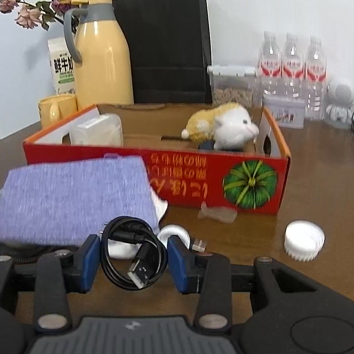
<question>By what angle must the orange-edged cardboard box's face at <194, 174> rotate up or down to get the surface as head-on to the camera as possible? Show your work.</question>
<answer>Normal (right, down, forward): (-0.19, 0.48, -0.86)
Result: Turn it 29 degrees up</answer>
